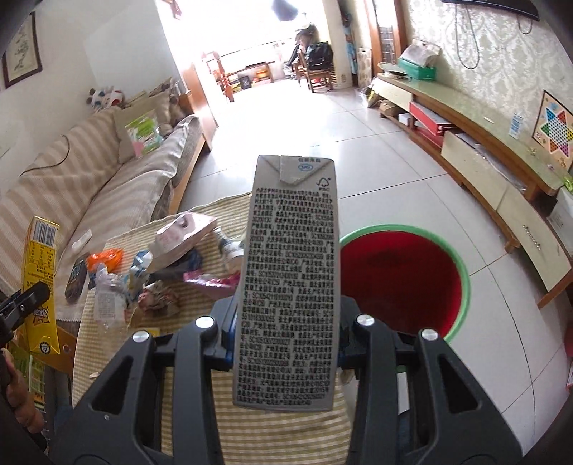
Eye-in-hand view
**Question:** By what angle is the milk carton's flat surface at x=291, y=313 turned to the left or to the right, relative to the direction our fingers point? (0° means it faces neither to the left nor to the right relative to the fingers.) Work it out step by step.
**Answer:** Normal (right, down, forward): x=0.10, y=-0.36, z=-0.93
Fingers: x=-0.01, y=-0.29, z=0.96
Result: 7° right

